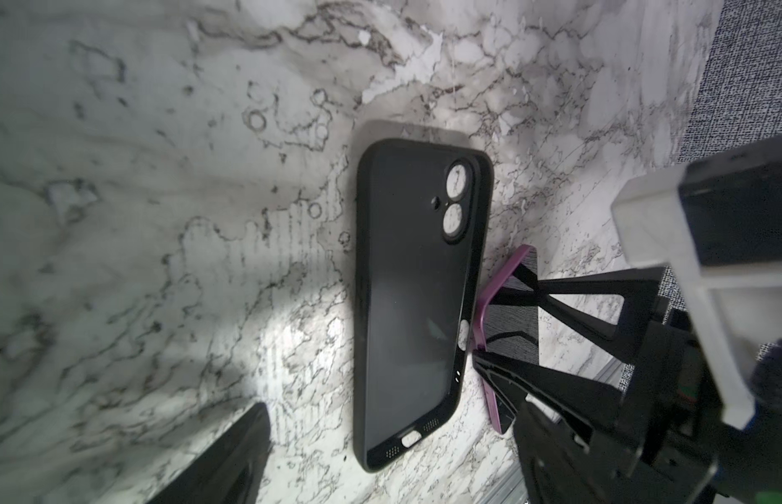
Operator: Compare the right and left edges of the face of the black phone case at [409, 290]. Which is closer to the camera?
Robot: The left edge
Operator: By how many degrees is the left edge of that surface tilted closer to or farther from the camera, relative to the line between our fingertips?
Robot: Closer to the camera by 36 degrees
